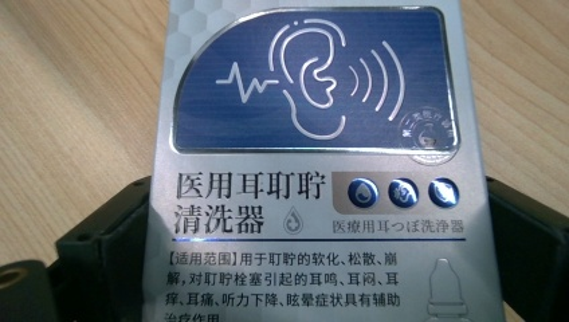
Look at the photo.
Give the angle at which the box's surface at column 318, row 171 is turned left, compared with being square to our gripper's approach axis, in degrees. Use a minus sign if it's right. 1
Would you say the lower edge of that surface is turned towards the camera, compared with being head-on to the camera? Yes
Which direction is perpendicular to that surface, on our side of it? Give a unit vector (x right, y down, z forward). x=0.00, y=-0.19, z=-0.98
